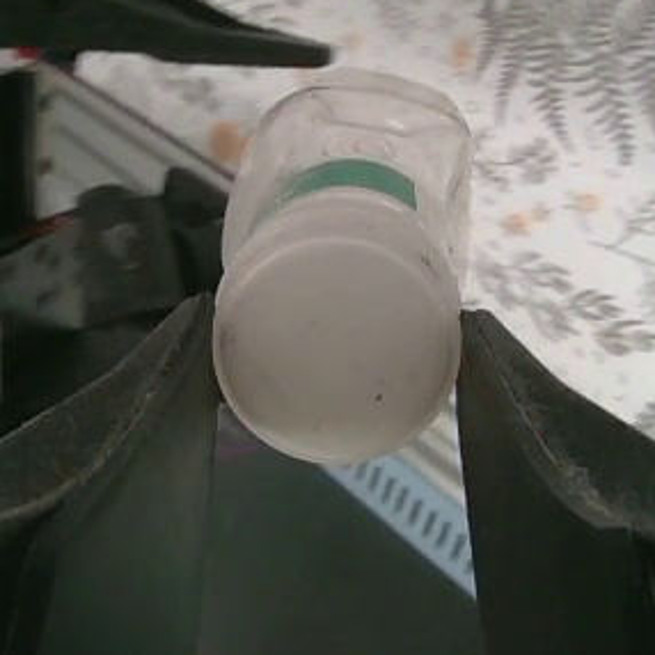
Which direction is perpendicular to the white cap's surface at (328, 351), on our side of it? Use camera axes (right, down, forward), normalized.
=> x=-0.03, y=0.35, z=-0.93
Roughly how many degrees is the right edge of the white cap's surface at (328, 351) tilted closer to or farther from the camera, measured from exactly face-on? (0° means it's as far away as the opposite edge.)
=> 2° closer to the camera
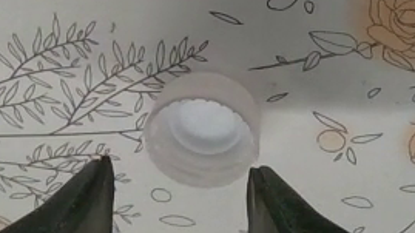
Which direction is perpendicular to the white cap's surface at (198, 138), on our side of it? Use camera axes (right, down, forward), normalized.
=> x=-0.06, y=0.51, z=-0.86
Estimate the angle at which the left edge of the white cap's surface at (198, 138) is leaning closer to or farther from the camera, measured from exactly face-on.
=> 5° farther from the camera
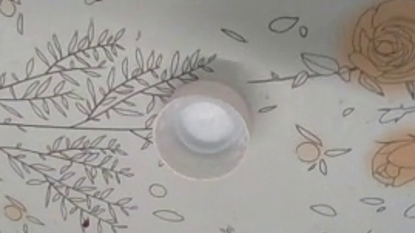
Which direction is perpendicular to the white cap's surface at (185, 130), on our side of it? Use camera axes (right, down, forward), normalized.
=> x=-0.17, y=0.20, z=-0.96
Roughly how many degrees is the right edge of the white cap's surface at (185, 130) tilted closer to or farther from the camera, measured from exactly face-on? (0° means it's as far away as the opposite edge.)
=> 12° closer to the camera
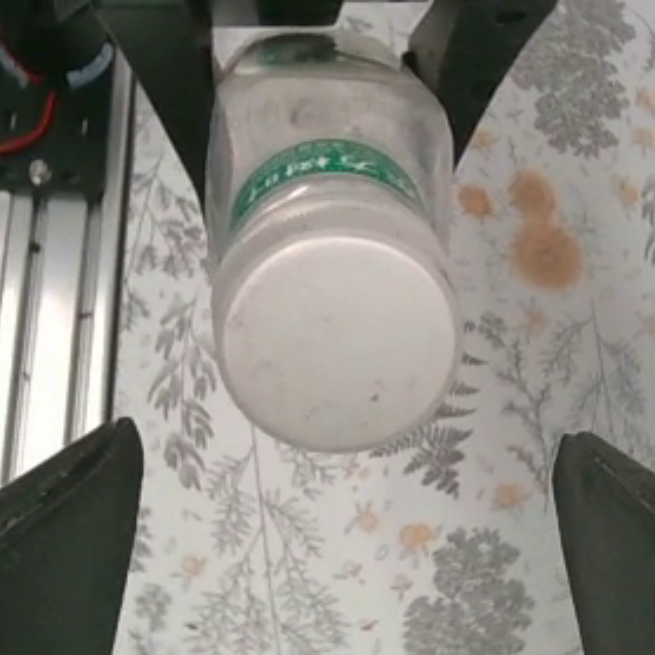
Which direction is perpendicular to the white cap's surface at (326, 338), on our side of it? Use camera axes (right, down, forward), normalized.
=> x=0.05, y=0.37, z=-0.93
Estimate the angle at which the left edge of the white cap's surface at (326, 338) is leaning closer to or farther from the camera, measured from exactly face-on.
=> 3° closer to the camera
